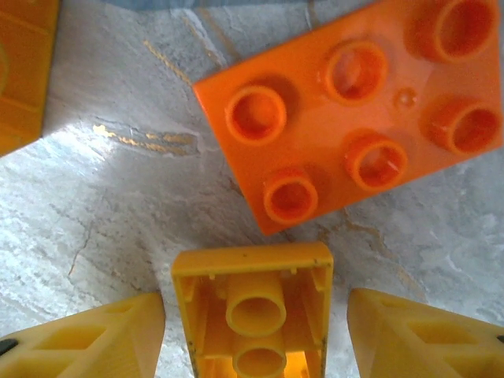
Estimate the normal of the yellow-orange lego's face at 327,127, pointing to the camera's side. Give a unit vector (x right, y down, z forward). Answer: (0.04, 0.43, -0.90)
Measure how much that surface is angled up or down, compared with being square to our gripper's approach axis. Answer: 0°
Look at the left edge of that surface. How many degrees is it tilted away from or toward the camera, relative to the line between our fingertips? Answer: toward by 2°
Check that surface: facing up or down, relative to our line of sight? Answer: down
